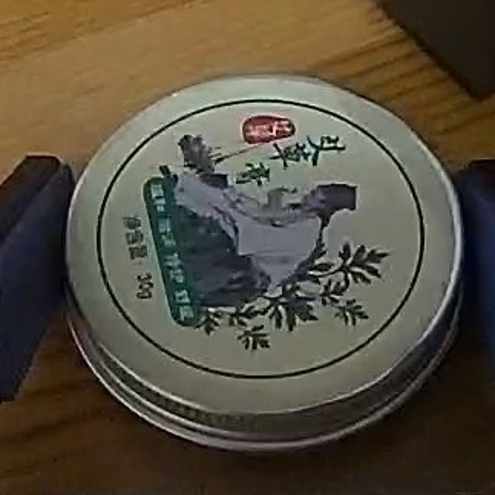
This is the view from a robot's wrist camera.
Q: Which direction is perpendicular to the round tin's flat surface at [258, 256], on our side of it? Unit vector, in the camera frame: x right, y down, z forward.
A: x=-0.04, y=-0.41, z=-0.91
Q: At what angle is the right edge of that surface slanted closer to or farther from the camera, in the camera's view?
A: 2° closer
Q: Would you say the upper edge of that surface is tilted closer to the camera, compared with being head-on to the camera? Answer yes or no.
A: no
